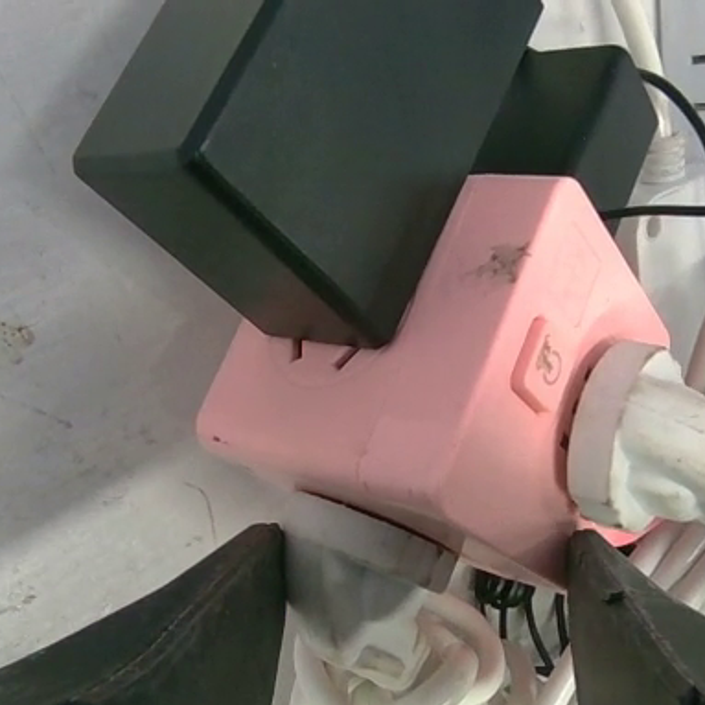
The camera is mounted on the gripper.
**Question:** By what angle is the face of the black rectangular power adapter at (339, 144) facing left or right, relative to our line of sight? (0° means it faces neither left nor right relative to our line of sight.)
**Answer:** 37° right

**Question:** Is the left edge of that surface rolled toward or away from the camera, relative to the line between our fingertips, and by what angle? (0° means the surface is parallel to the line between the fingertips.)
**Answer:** 45° toward

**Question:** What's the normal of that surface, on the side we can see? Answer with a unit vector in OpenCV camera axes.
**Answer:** (0.61, 0.07, -0.79)

